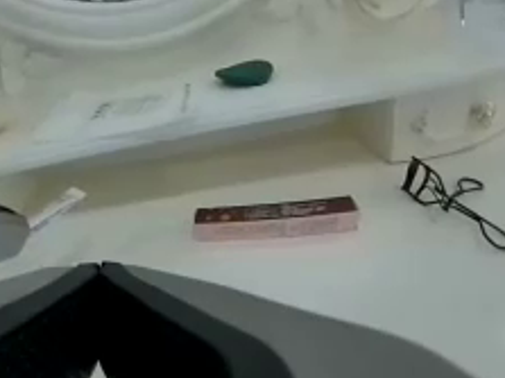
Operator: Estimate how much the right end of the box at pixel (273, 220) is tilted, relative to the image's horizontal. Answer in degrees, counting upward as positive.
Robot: 4
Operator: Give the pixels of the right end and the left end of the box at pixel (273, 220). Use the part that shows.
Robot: (358, 212) and (193, 224)
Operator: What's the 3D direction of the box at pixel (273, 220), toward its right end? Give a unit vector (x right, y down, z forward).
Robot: x=1.00, y=-0.08, z=-0.01
